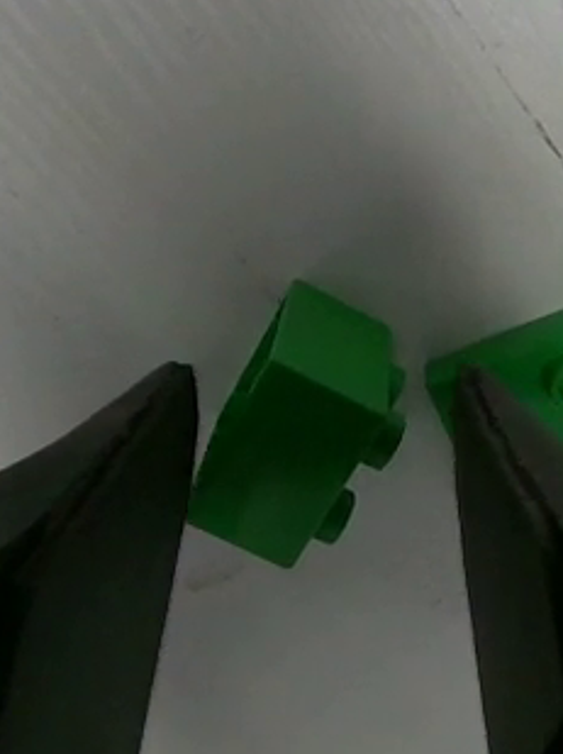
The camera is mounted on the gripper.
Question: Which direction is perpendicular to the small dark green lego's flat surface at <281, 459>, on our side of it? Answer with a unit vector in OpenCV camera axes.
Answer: x=-0.13, y=0.43, z=-0.89

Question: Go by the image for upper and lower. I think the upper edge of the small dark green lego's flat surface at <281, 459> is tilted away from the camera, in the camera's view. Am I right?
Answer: No

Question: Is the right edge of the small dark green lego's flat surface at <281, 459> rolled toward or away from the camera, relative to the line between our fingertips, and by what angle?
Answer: Toward by 3 degrees

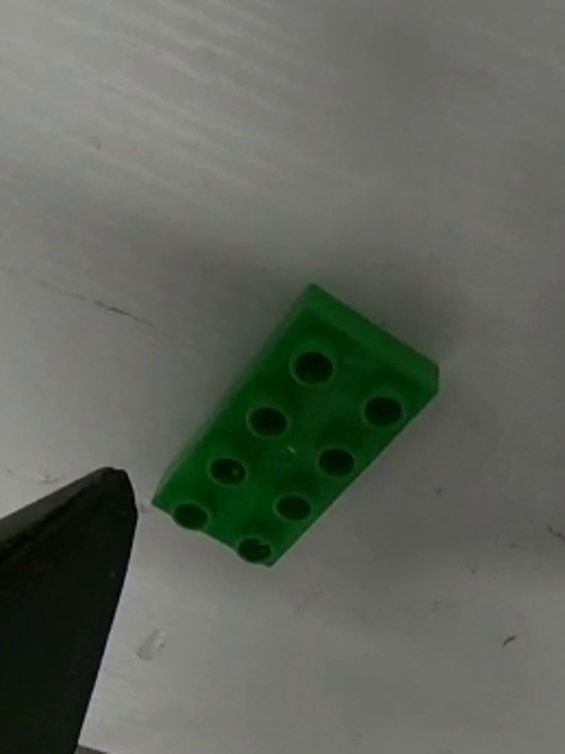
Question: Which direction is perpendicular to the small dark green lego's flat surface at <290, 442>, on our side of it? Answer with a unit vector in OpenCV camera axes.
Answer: x=-0.19, y=0.56, z=-0.81

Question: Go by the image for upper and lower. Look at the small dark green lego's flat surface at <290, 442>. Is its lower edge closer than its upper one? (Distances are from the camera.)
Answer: No

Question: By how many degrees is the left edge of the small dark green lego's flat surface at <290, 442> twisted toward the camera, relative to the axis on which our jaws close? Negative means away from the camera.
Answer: -4

